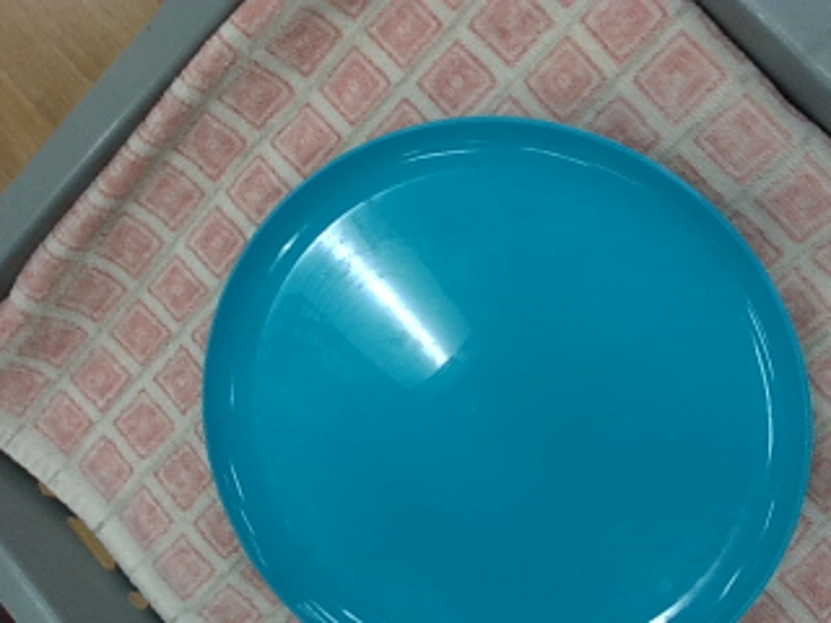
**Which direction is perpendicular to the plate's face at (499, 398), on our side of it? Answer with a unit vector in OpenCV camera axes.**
x=-0.26, y=0.12, z=-0.96

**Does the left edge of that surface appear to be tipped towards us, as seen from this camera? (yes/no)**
no

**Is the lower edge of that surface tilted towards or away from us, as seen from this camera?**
away

